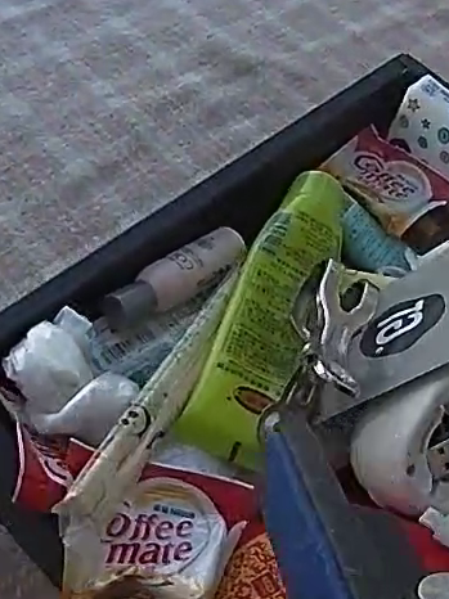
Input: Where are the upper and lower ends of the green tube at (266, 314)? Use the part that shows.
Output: (322, 173) and (206, 453)
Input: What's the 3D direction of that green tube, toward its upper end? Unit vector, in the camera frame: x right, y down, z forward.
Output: [0.32, -0.69, 0.65]
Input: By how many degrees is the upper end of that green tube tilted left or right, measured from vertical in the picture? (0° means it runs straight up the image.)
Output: 22° right
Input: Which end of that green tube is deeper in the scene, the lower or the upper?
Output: The upper end
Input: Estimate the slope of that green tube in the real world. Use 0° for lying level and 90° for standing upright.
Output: 4°
